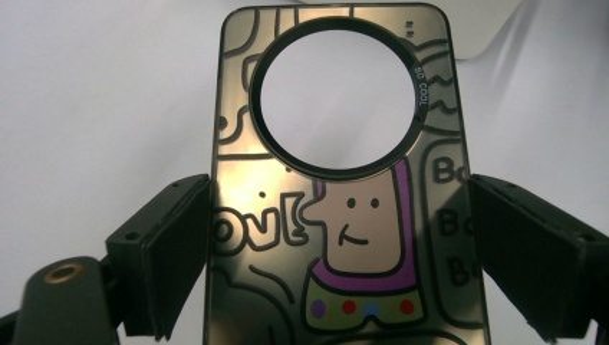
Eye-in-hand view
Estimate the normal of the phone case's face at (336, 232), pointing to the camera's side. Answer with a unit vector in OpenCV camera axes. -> (-0.02, -0.22, -0.98)
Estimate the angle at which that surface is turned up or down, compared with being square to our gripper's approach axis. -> 30° up
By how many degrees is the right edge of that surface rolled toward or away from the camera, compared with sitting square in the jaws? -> 1° toward the camera
